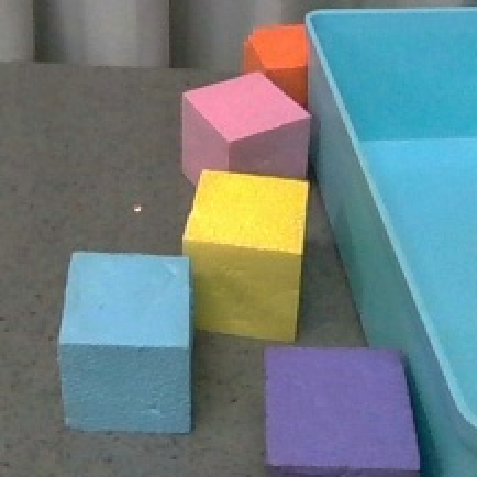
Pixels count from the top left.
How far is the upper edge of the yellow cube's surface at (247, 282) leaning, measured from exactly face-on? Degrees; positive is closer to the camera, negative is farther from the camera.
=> 43
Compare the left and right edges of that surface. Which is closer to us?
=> Right.
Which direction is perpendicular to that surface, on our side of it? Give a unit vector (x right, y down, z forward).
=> (-0.14, 0.64, -0.75)
